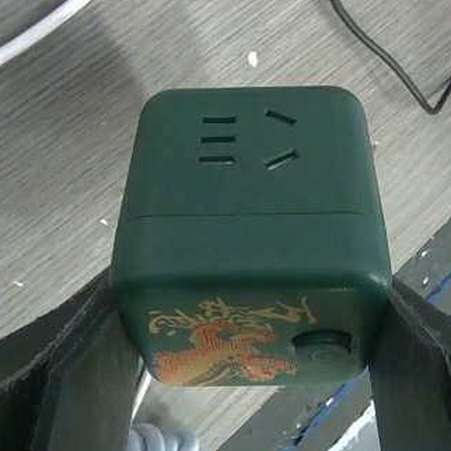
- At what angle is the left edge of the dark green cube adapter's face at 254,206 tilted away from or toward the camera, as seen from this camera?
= Away from the camera by 2 deg.
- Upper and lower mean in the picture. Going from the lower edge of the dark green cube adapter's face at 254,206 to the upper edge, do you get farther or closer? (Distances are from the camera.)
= Farther.
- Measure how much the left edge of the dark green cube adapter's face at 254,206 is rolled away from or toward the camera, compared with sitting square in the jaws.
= Away from the camera by 1 deg.
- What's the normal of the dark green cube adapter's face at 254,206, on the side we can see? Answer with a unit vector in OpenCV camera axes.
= (-0.07, -0.61, -0.79)
